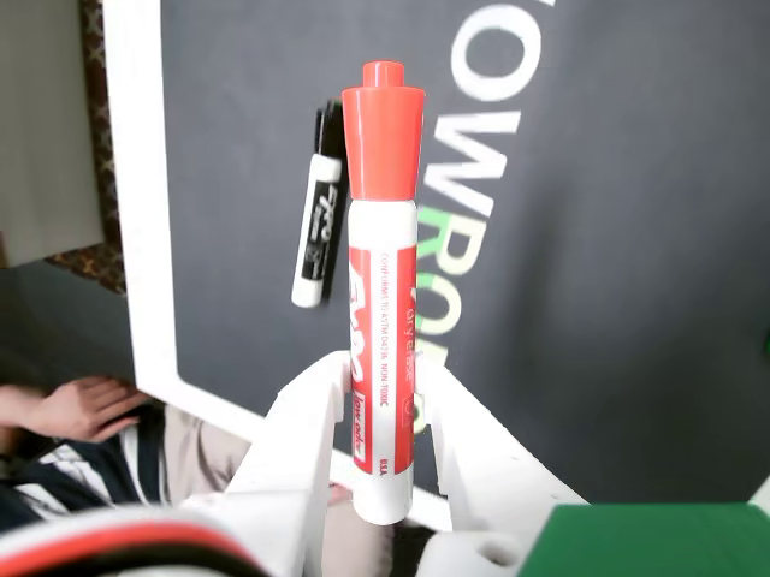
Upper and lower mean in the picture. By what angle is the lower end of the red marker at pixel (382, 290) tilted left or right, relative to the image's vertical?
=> left by 1 deg
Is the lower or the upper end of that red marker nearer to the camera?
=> upper
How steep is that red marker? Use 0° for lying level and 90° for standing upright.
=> 6 deg
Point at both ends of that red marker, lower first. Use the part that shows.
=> (380, 523) and (385, 61)
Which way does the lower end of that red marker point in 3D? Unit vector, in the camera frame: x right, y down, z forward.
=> [-0.01, 0.97, 0.23]
